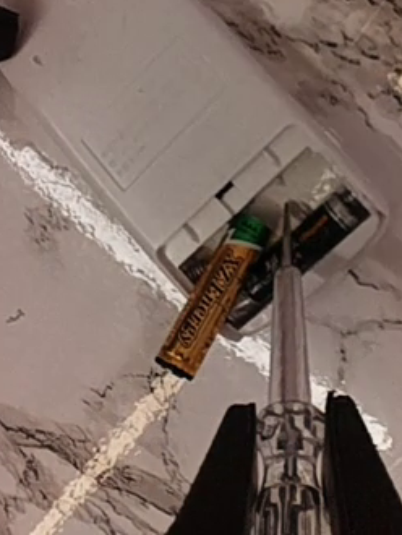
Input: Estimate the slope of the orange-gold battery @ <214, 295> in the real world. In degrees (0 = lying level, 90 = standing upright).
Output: 34 deg
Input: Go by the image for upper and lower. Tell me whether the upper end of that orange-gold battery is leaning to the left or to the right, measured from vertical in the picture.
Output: right
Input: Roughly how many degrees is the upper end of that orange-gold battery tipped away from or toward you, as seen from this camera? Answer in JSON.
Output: {"direction": "away", "degrees": 11}
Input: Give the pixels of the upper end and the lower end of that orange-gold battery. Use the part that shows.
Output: <255, 218> and <172, 371>
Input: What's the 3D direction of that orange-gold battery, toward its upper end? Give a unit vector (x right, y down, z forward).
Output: [0.48, -0.85, 0.22]
